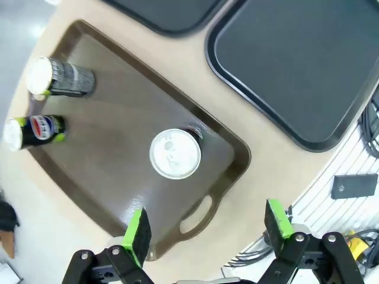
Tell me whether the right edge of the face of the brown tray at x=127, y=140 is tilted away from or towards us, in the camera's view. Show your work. Normal (right, down, forward): [-0.16, 0.18, -0.97]
Result: Towards
